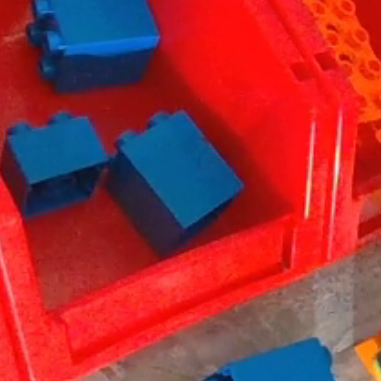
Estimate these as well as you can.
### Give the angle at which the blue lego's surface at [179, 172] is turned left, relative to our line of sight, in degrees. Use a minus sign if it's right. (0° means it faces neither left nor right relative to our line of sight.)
-19

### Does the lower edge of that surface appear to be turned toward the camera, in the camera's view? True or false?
true

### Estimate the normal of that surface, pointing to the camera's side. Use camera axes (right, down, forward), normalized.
[0.30, -0.43, -0.85]

